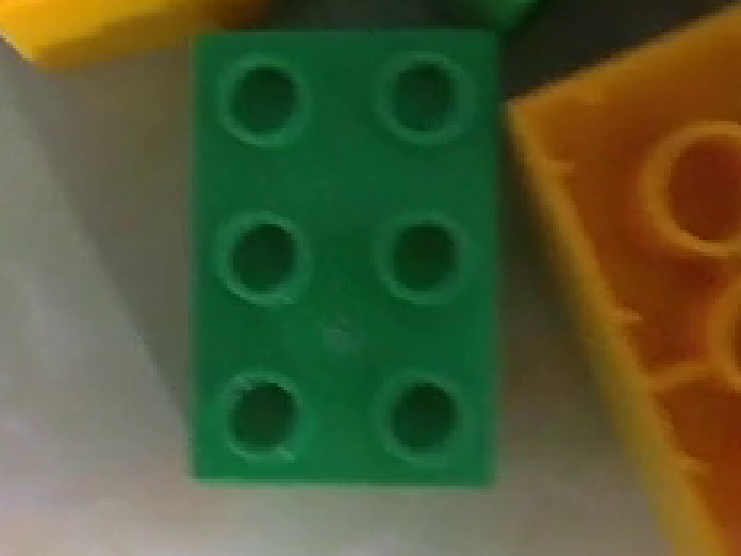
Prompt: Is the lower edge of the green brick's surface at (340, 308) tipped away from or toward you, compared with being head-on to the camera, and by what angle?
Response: Toward me by 1 degree

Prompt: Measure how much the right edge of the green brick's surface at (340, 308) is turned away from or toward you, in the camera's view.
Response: Away from me by 1 degree

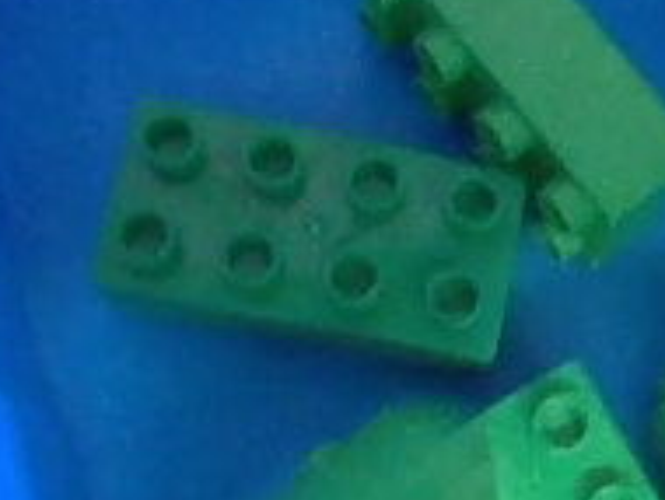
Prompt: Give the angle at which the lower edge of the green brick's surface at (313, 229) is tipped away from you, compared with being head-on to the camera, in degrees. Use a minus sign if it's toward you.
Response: -12

